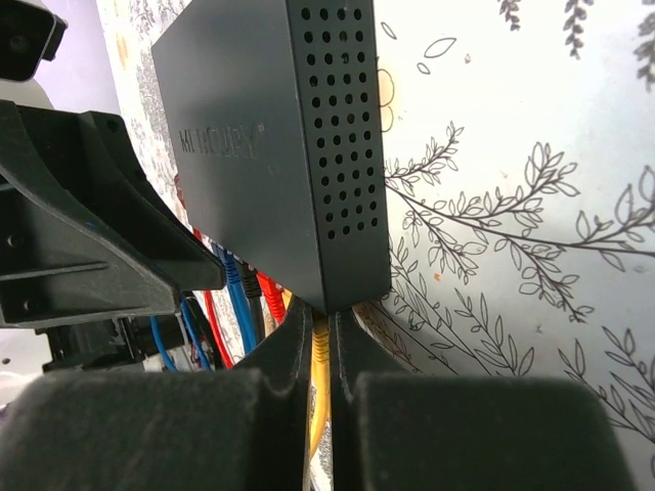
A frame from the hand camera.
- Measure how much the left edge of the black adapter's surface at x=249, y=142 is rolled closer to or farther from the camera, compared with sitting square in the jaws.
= 56° farther from the camera
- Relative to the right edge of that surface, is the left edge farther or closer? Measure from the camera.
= farther
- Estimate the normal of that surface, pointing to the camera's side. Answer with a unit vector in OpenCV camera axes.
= (-0.83, 0.27, -0.48)
